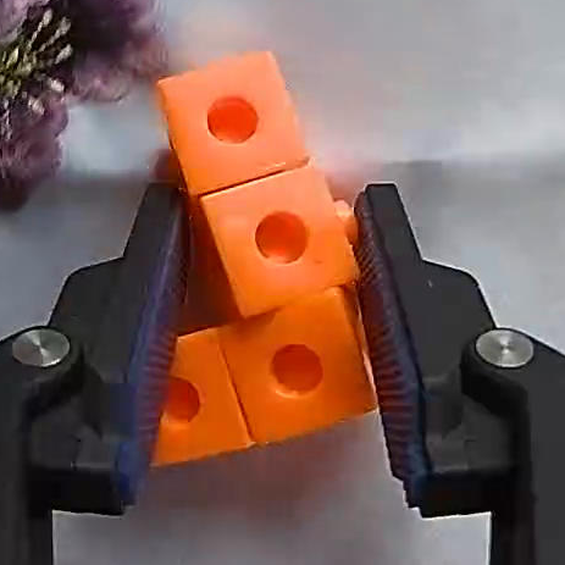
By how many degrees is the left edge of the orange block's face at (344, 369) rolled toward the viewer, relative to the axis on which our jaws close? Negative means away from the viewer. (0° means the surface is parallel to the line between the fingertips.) 1
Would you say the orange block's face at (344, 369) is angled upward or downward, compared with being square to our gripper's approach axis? up
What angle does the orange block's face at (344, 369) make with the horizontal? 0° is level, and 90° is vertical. 8 degrees
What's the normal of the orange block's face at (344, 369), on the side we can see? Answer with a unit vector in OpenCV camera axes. (0.05, -0.03, -1.00)
